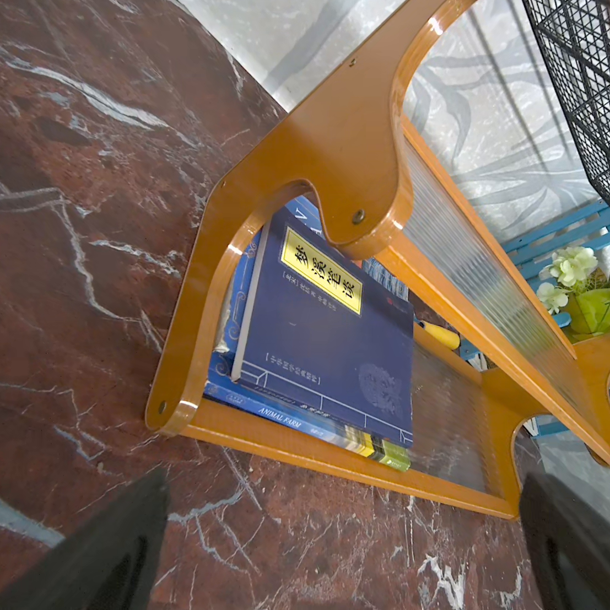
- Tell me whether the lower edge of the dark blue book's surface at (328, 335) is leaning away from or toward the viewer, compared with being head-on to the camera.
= toward the viewer
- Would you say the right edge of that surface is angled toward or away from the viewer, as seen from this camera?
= away from the viewer
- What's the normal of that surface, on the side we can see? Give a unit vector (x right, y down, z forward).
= [0.69, -0.28, -0.67]
